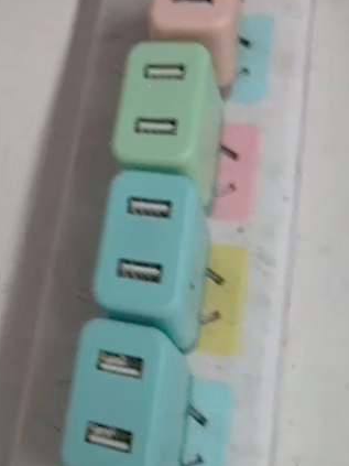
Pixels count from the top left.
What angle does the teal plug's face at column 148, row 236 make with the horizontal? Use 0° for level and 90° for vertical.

5°.

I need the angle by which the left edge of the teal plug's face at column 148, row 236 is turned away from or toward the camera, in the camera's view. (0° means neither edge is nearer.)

Away by 6°.

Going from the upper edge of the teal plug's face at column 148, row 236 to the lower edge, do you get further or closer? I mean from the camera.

Closer.

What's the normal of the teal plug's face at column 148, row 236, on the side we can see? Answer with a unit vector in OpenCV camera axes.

x=-0.07, y=-0.37, z=-0.93

